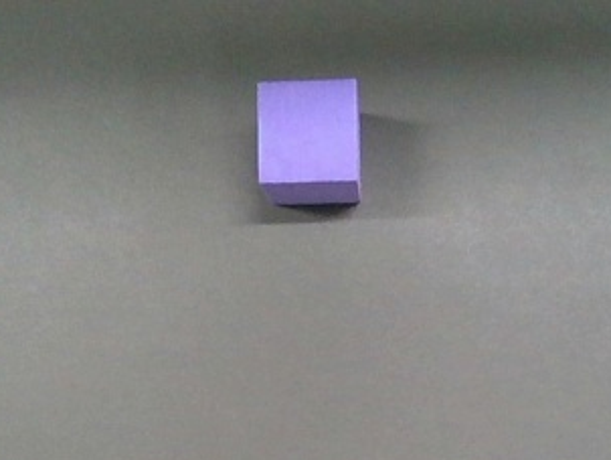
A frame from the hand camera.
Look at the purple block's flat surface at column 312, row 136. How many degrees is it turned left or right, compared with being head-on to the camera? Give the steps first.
Normal (right, down, forward): x=-0.10, y=-0.20, z=-0.98
Result: 6 degrees left
